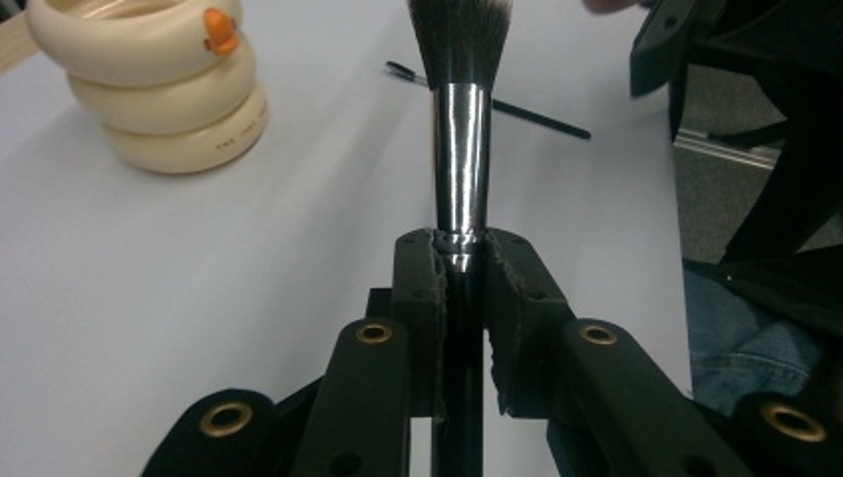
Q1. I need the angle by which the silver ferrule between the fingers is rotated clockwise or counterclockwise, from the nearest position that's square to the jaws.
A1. CCW by 2 degrees

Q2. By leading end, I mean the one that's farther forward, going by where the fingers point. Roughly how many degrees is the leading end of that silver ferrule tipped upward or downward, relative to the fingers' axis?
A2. Up by 73 degrees

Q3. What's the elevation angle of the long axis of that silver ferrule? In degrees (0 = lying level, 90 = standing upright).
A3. 34 degrees

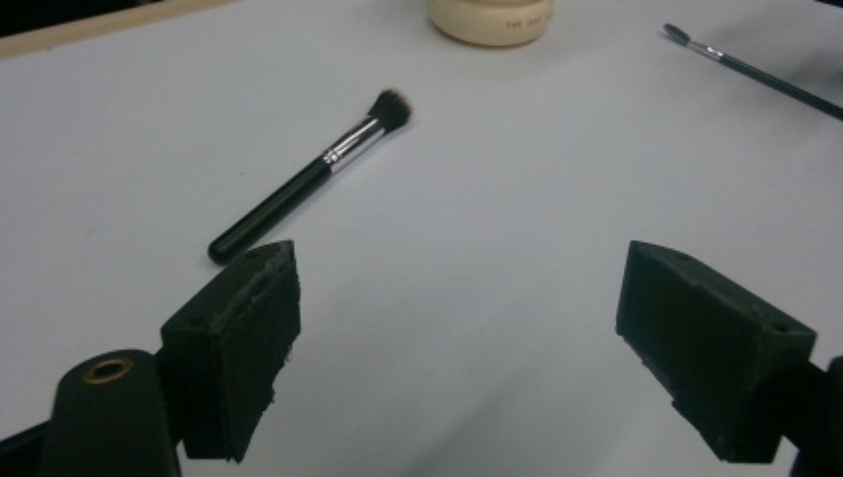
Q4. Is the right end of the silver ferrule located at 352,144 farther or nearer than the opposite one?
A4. Farther

